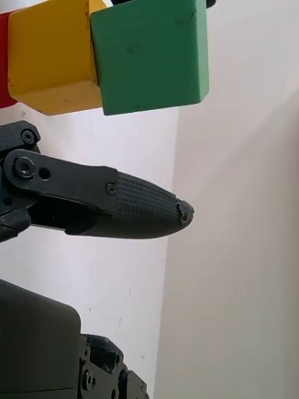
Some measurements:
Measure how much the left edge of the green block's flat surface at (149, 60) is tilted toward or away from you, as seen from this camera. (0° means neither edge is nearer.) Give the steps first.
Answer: Normal (right, down, forward): x=-0.15, y=0.49, z=-0.86
Result: 8 degrees away.
